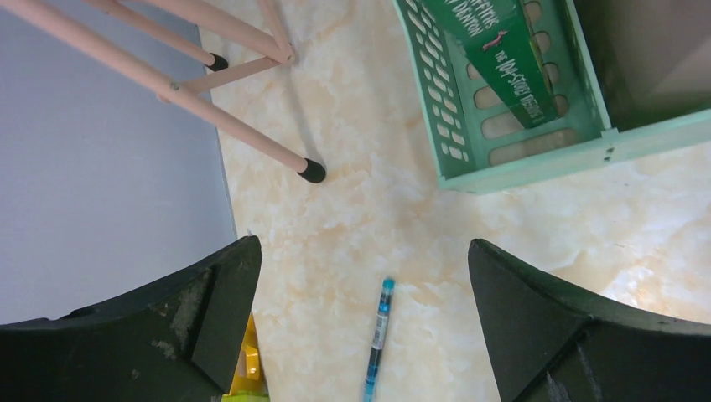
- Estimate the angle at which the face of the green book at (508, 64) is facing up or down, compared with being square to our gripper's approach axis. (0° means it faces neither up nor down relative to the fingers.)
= Down by 28°
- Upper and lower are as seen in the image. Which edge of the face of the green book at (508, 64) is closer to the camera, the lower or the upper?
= Upper
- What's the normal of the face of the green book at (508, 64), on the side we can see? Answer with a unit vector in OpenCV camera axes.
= [0.25, 0.95, -0.20]
